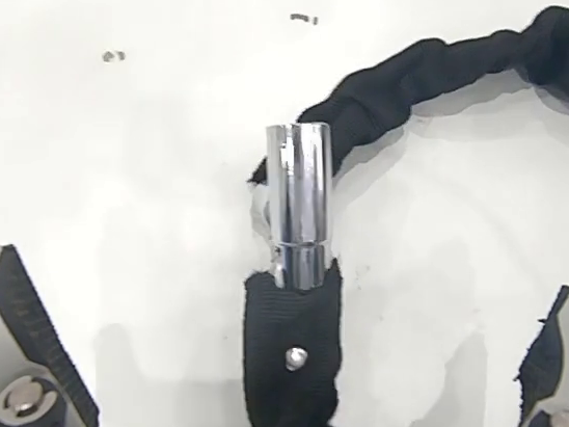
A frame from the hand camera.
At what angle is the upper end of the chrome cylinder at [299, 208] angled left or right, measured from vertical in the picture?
3 degrees left
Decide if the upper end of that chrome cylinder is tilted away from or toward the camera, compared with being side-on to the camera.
Toward the camera
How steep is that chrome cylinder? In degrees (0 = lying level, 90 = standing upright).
36 degrees
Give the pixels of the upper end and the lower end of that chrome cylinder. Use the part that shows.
[294, 124] and [303, 290]
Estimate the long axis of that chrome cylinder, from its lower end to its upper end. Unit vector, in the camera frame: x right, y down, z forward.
[-0.06, -0.98, -0.20]
